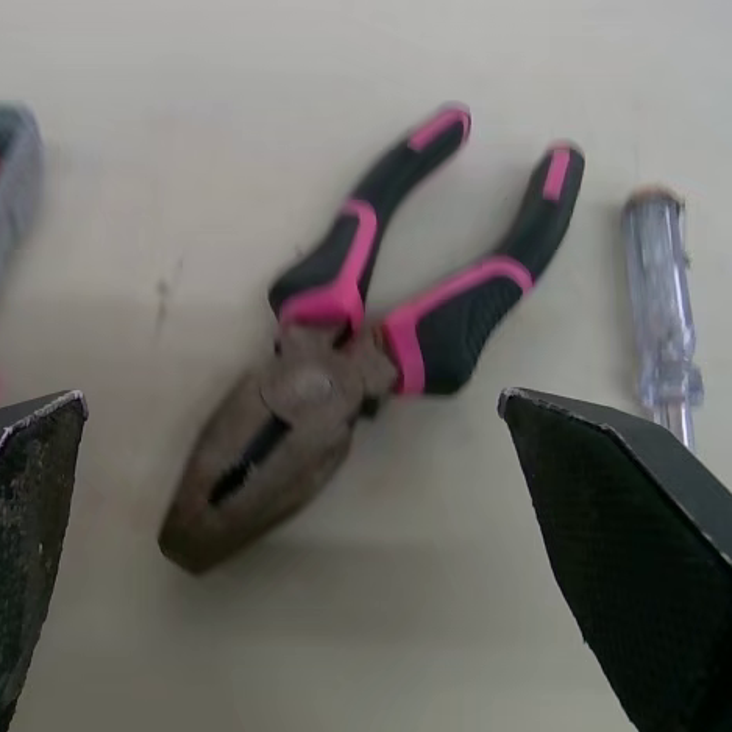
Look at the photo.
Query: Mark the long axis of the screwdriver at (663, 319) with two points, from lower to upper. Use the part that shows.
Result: (674, 450) and (652, 187)
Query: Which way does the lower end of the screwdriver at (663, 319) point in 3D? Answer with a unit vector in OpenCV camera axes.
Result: x=-0.19, y=0.78, z=-0.59
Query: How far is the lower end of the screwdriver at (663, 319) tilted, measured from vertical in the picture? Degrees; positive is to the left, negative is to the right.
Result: -5
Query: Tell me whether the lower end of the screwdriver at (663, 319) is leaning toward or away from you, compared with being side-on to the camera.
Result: Toward me.
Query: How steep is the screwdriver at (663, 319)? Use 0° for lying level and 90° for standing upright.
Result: 3°.
